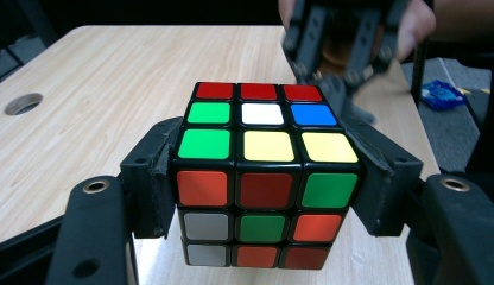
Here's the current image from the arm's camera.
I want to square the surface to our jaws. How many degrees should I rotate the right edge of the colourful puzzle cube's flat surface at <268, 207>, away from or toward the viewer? turn it 1 degree away from the viewer
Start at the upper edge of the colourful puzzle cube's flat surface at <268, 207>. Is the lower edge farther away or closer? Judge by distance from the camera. farther away
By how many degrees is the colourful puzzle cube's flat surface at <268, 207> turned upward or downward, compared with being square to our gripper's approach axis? 16 degrees downward
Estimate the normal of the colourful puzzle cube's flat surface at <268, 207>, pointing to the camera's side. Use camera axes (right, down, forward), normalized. (0.01, 0.55, -0.83)
